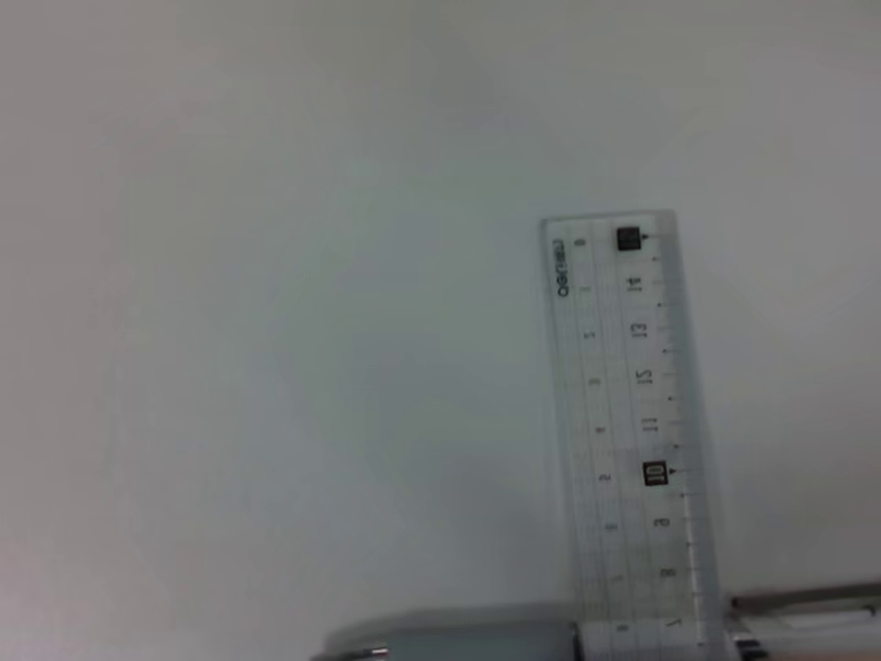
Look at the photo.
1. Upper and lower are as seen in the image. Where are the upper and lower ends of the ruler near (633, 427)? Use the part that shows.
(613, 212) and (656, 660)
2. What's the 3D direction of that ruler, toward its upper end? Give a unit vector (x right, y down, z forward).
x=-0.08, y=-0.99, z=0.07
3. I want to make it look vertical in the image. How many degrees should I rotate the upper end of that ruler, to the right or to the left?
Turn it 5° to the right
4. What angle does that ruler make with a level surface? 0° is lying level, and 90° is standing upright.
4°
